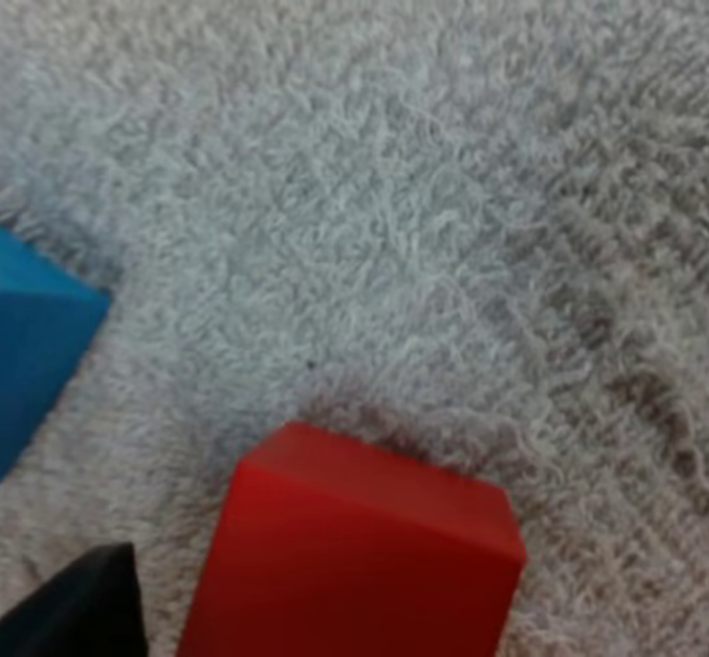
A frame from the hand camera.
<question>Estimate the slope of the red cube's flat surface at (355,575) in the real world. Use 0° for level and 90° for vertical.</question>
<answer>10°.</answer>
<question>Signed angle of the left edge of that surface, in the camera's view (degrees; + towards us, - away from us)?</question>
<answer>2</answer>
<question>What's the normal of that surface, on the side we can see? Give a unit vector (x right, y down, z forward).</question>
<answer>x=0.04, y=-0.02, z=-1.00</answer>
